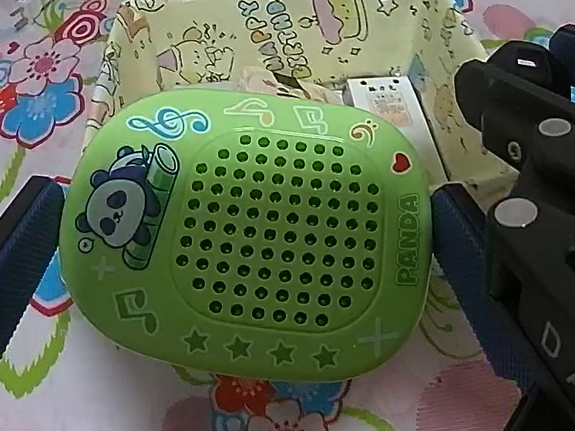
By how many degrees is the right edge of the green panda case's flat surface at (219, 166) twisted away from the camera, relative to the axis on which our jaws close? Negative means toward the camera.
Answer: -2
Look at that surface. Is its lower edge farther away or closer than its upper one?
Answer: closer
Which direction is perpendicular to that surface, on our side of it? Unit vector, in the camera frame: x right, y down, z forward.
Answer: (0.06, -0.30, -0.95)
